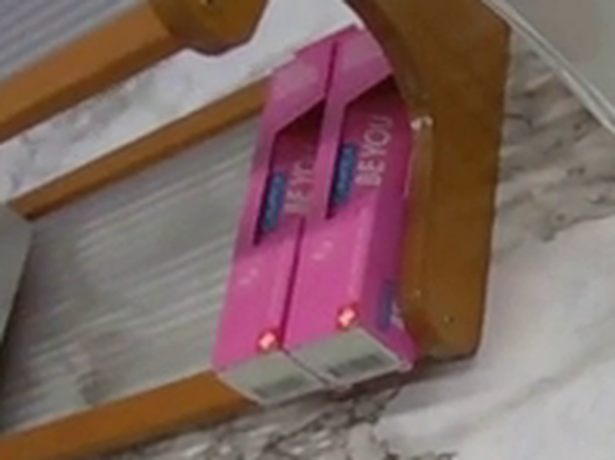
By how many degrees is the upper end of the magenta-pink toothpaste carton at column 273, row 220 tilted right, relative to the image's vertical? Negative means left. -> 11
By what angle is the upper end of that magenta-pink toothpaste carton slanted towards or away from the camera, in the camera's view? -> 40° away
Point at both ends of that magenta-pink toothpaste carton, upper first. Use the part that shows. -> column 311, row 32 and column 237, row 399
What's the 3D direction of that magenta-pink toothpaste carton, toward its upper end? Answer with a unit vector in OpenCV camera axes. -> [0.16, -0.77, 0.62]
